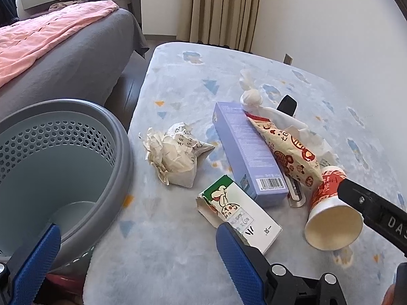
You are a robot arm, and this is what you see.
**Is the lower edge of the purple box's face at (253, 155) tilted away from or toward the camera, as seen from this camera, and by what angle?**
46° toward

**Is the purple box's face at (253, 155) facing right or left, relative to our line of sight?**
Right

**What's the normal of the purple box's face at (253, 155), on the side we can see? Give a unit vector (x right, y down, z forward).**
(0.19, -0.68, -0.71)

